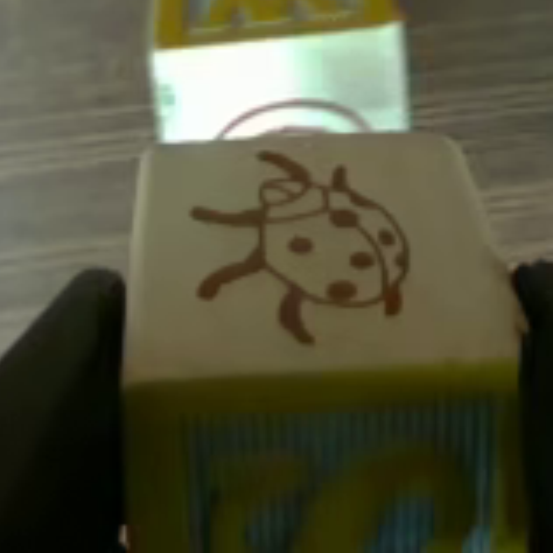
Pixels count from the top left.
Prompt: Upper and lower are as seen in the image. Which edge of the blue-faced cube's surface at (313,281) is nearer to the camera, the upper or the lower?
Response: the lower edge

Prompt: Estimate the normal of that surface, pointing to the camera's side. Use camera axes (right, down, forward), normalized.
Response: x=-0.02, y=-0.77, z=-0.63

